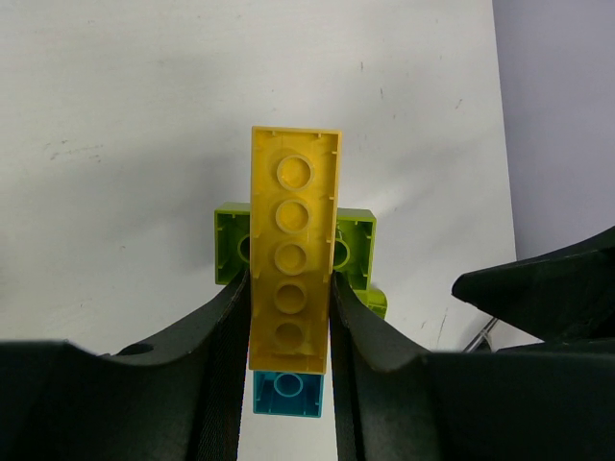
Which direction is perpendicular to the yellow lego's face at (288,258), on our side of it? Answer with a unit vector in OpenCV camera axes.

x=0.01, y=0.24, z=-0.97

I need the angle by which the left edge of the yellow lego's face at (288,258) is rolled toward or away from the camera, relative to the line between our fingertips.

1° toward

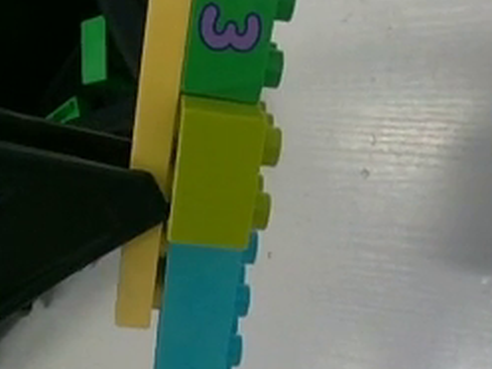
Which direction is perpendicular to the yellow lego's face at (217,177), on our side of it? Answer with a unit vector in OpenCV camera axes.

x=0.10, y=0.31, z=-0.94

